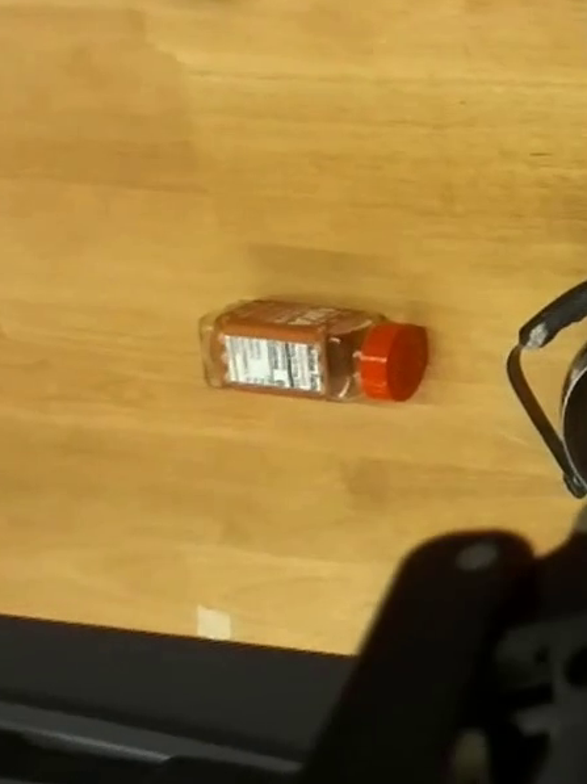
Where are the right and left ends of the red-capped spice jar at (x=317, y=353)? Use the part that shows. (x=426, y=365) and (x=197, y=341)
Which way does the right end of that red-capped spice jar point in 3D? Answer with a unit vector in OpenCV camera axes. (0.89, 0.12, -0.45)
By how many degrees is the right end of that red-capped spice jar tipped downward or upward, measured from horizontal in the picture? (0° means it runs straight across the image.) 6 degrees downward.
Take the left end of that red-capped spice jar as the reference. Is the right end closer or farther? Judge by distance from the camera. Closer.
